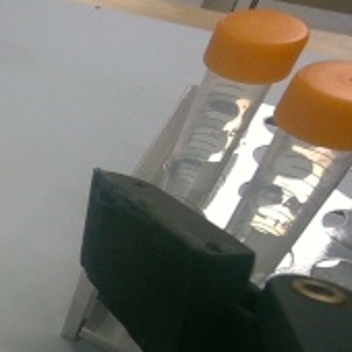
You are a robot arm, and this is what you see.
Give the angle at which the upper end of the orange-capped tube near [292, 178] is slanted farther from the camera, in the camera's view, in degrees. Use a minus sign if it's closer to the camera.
-42
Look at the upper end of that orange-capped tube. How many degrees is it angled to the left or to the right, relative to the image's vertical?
to the right by 22 deg
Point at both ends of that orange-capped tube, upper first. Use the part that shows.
[339, 62] and [251, 280]
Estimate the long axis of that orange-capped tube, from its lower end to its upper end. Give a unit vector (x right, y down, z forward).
x=0.09, y=-0.74, z=-0.67
